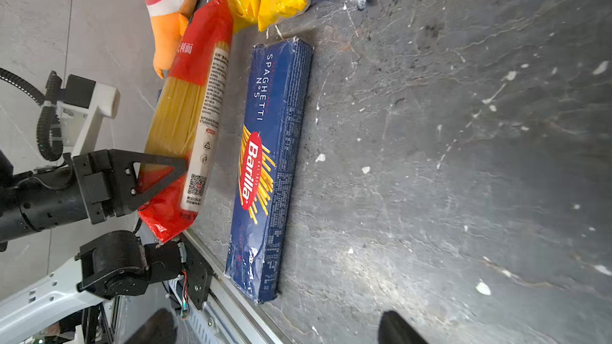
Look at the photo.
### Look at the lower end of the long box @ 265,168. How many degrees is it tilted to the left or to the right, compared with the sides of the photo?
7° left

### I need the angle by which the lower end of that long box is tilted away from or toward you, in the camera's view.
4° away

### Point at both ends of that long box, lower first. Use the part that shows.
248,302 and 280,35

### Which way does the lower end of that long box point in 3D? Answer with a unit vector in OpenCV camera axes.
[-0.14, 0.99, 0.05]

